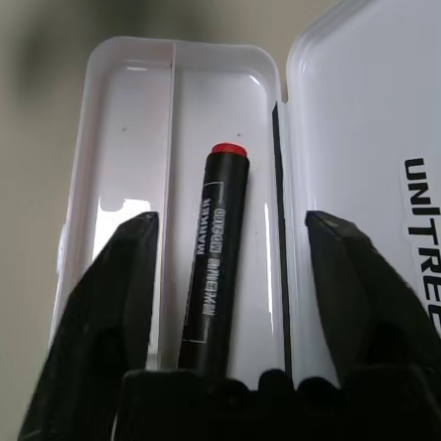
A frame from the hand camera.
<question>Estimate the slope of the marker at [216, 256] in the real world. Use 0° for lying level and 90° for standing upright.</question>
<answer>0 deg</answer>
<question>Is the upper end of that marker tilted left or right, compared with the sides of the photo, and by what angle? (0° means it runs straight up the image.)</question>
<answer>Right by 8 deg</answer>
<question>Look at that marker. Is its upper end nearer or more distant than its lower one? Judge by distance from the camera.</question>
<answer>More distant</answer>
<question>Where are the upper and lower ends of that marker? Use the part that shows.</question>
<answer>[231, 143] and [200, 376]</answer>
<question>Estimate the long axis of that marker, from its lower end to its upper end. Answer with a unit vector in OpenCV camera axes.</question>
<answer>x=0.13, y=-0.95, z=0.29</answer>
